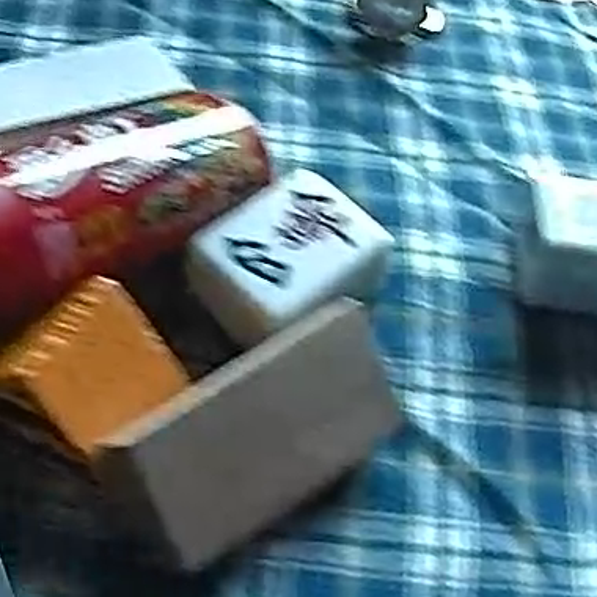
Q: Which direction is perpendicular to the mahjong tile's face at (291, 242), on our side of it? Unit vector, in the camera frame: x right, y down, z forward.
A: x=0.15, y=-0.62, z=-0.77
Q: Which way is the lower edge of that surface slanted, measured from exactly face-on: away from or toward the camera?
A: Toward.
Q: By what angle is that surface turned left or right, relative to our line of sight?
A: 11° right.
